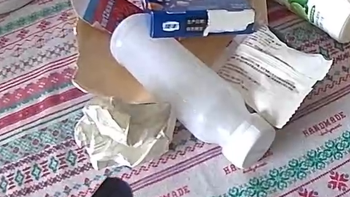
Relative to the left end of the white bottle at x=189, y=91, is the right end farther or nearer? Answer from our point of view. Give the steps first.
Ends: right x=263, y=154; left x=118, y=26
Axis, left to right (right, down, forward): [0.64, 0.59, -0.49]
Result: nearer
